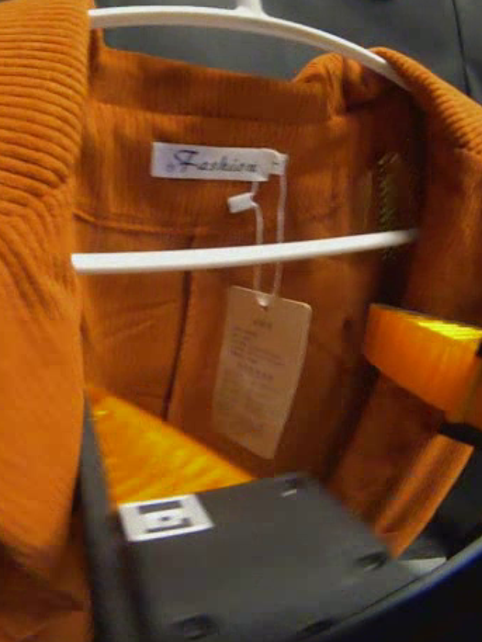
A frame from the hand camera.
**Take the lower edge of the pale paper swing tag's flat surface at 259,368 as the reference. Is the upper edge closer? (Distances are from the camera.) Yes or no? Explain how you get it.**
Normal (right, down, forward): (-0.42, 0.29, -0.86)
Result: Yes.

